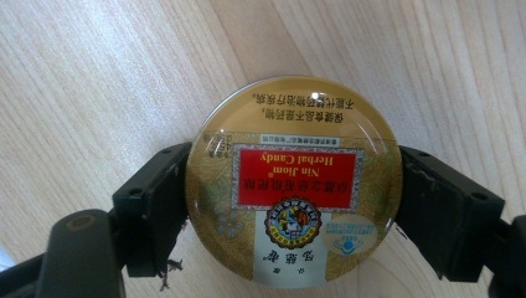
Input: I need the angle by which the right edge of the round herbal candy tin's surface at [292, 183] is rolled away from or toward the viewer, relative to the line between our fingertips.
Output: Away from the viewer by 1 degree.
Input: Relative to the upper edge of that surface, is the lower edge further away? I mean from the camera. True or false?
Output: True.
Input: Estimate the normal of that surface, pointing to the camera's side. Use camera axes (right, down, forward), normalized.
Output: x=0.02, y=0.17, z=-0.99
